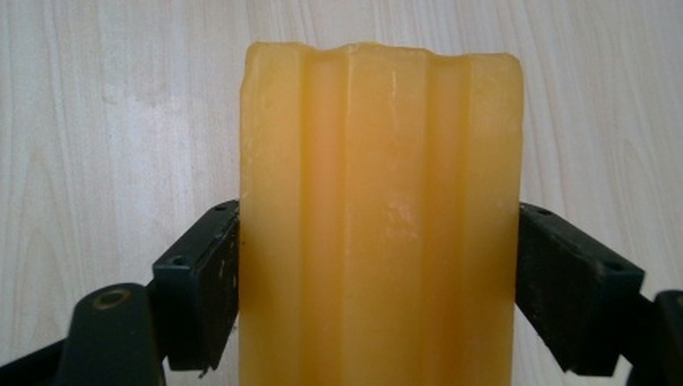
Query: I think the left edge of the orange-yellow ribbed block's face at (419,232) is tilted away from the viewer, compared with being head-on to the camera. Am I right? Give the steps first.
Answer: Normal (right, down, forward): [0.09, -0.01, -1.00]
Result: No
